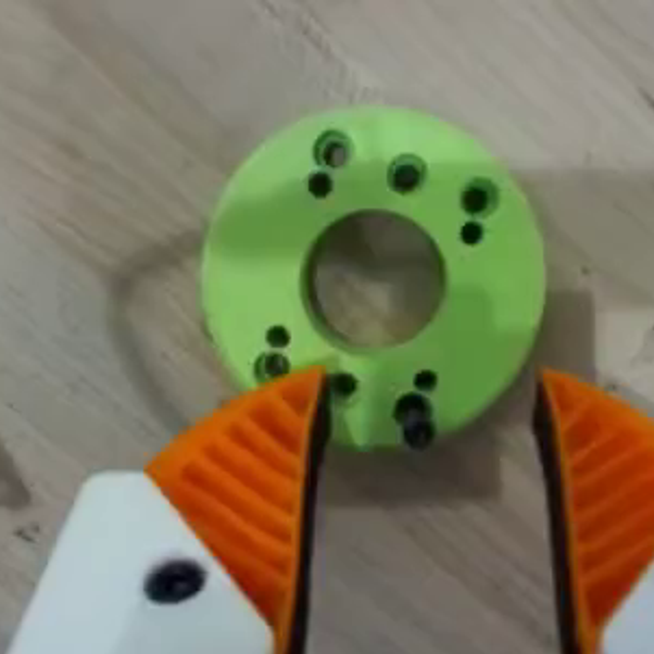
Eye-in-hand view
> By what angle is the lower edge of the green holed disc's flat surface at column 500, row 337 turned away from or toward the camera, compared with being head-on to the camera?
6° away from the camera
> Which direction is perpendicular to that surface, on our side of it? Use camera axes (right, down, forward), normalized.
(-0.08, 0.09, -0.99)
